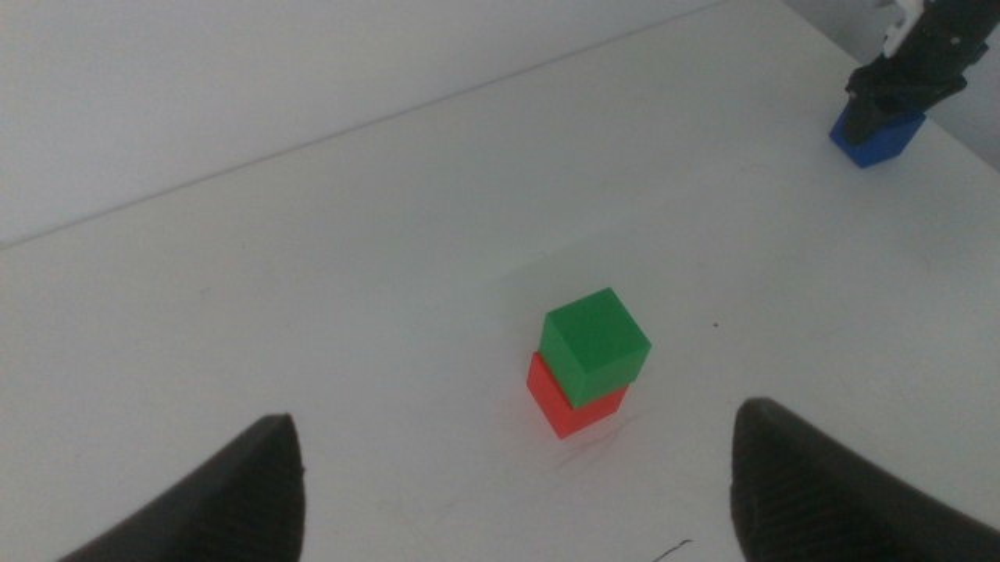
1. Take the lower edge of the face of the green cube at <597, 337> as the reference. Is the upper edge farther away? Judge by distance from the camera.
yes
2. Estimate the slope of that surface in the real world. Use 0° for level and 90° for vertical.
9°
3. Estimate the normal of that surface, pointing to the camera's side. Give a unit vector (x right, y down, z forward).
x=0.04, y=-0.45, z=-0.89
